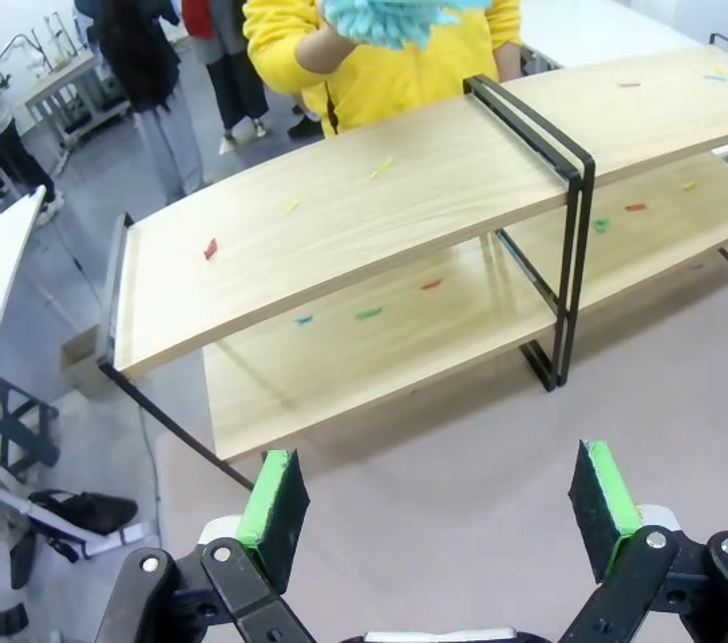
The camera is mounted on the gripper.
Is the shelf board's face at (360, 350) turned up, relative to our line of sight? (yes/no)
yes

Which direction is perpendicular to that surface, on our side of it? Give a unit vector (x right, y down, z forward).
[-0.24, -0.59, -0.77]

